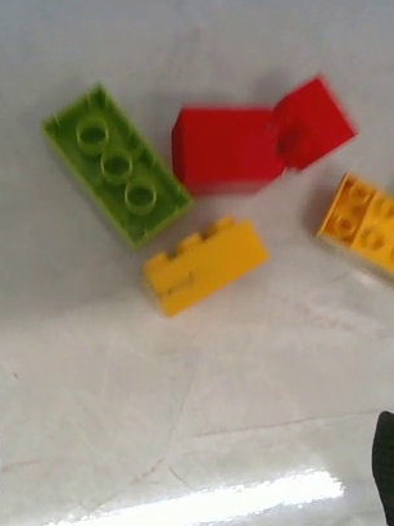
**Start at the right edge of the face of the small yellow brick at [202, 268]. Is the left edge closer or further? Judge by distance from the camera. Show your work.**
Normal (right, down, forward): x=0.20, y=-0.05, z=-0.98
Result: Closer.

